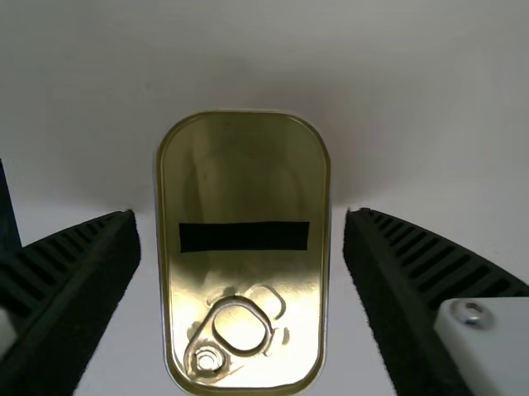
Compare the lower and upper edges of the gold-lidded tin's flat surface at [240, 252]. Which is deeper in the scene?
Lower.
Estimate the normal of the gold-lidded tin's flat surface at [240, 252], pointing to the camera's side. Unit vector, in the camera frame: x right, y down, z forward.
[0.01, 0.16, -0.99]
